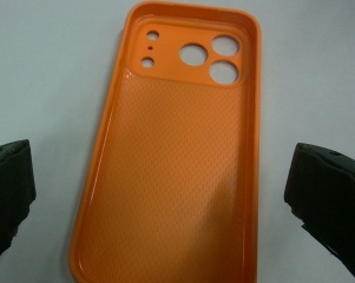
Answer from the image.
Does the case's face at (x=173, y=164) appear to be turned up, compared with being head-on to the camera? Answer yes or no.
Yes.
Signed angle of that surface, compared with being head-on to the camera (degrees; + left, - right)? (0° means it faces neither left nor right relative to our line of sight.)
-7
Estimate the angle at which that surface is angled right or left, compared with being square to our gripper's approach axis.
1° left.
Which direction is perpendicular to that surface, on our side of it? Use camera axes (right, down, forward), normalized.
(0.13, -0.37, -0.92)
